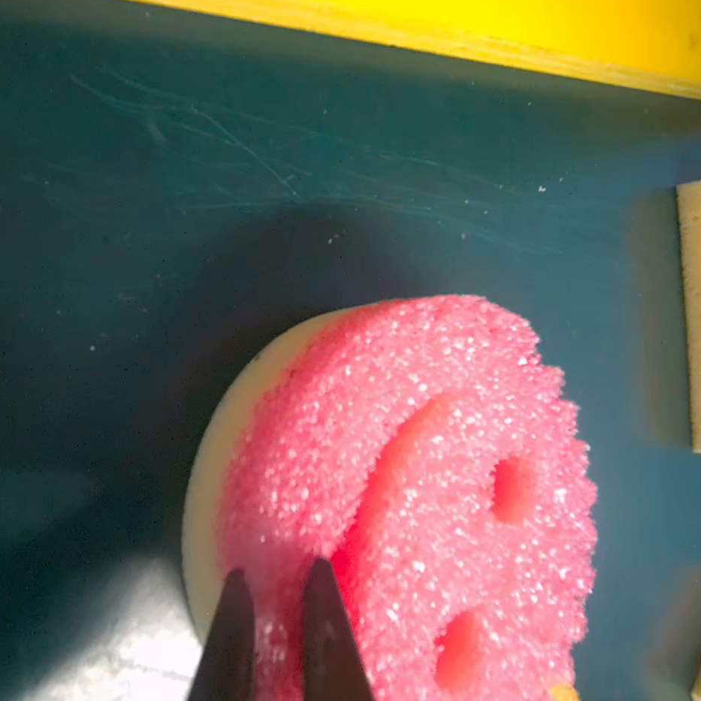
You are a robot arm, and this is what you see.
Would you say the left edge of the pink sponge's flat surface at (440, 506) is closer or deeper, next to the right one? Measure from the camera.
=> closer
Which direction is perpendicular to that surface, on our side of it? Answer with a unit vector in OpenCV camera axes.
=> x=0.62, y=-0.04, z=-0.79
